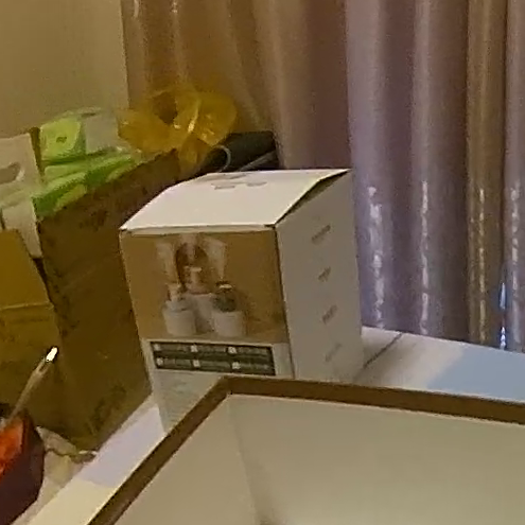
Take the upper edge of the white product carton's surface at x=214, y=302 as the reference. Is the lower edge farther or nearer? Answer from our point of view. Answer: Farther
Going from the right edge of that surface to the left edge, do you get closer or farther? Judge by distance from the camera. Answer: Farther
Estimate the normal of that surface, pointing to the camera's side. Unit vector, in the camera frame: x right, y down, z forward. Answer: (-0.45, 0.38, -0.81)
